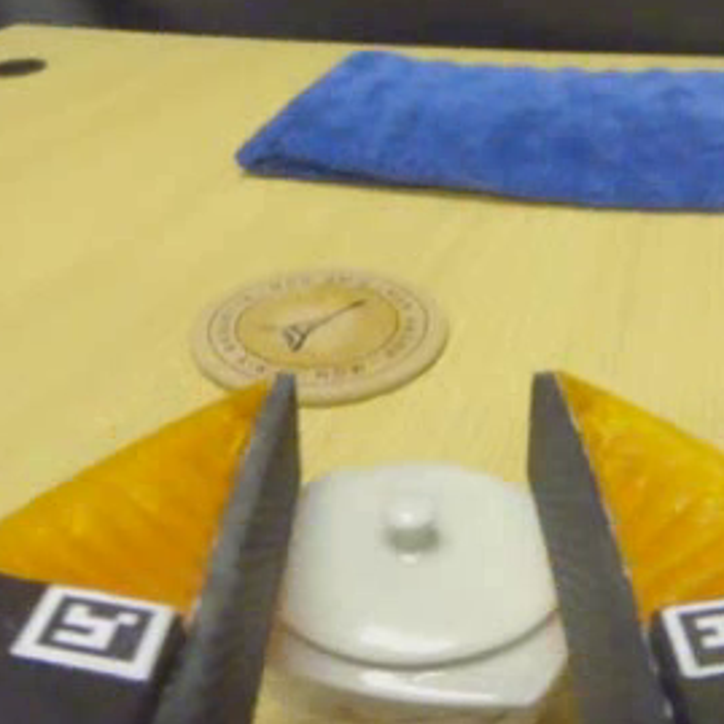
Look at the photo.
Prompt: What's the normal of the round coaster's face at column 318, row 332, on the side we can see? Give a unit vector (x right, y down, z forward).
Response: (-0.08, -0.78, -0.63)

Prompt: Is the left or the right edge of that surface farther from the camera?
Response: left

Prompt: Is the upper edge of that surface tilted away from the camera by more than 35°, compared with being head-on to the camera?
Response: yes

